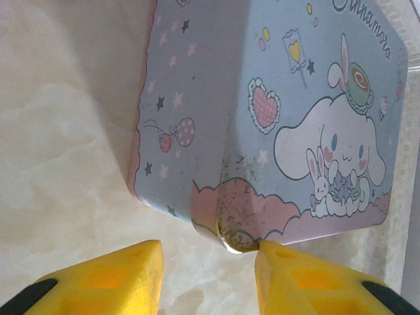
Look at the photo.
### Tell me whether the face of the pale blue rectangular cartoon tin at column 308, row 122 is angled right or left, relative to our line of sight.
right

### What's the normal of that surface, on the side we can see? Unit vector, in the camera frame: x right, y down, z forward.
(0.63, 0.06, -0.77)

